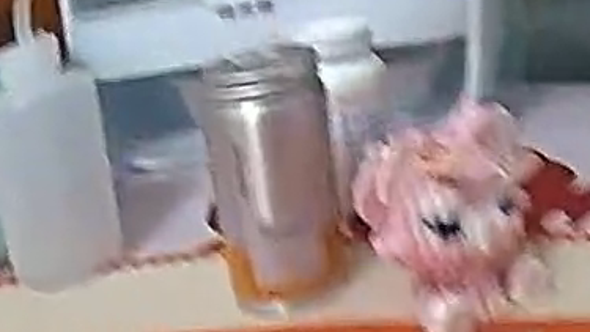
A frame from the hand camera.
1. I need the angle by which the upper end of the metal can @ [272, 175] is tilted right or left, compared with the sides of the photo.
8 degrees left
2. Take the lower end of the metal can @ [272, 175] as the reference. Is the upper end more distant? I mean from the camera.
No
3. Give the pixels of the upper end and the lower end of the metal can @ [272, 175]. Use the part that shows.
[256, 49] and [292, 302]
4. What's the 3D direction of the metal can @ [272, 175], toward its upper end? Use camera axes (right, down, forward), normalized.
(-0.15, -0.96, -0.24)
